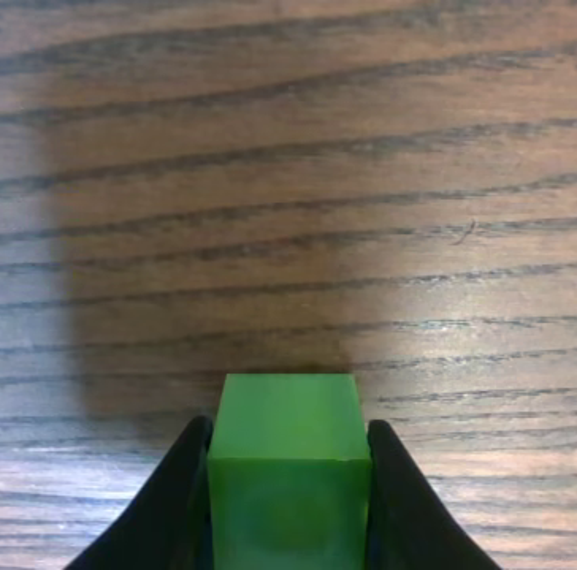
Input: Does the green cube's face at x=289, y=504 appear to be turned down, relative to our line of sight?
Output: Yes
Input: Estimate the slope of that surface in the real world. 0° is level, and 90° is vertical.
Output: 4°
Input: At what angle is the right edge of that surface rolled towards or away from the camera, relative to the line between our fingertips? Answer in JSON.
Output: {"direction": "none", "degrees": 0}
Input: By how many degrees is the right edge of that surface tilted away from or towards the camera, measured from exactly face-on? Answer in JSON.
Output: {"direction": "none", "degrees": 0}
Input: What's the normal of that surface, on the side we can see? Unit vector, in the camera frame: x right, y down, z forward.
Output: (0.00, 0.23, -0.97)
